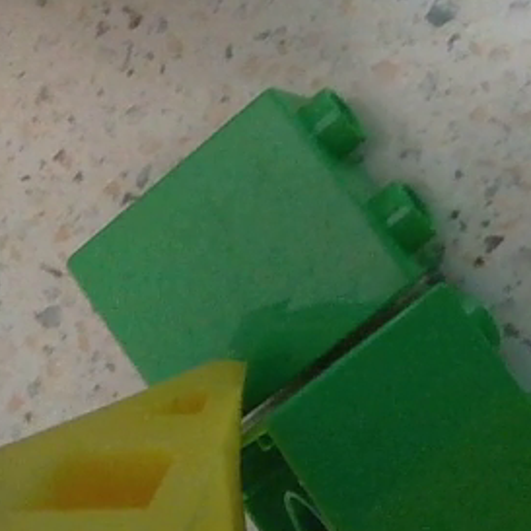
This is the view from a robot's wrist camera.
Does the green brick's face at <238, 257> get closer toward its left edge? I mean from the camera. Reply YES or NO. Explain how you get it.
Normal (right, down, forward): [-0.34, 0.11, -0.93]
Result: NO
